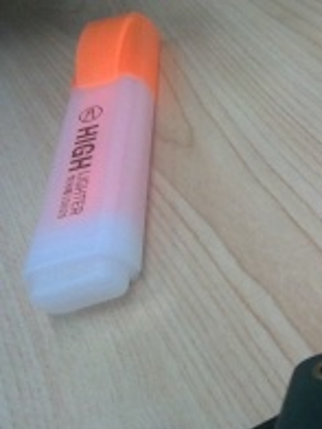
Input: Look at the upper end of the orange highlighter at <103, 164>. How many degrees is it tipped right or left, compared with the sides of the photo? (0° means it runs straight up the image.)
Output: 10 deg right.
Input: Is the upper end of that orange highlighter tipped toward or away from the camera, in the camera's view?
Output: Away.
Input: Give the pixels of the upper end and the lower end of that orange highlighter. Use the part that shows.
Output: <129, 10> and <77, 313>
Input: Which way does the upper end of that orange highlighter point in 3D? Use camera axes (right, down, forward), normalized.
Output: (0.07, -0.76, 0.65)
